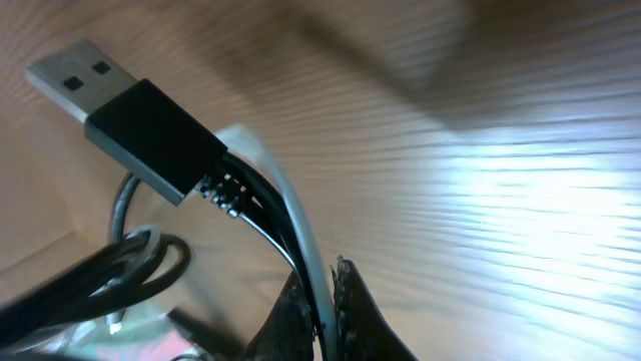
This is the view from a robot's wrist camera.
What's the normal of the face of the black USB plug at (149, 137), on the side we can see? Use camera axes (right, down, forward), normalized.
[0.35, -0.40, -0.85]
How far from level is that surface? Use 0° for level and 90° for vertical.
82 degrees
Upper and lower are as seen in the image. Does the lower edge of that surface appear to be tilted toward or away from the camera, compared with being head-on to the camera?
Toward the camera
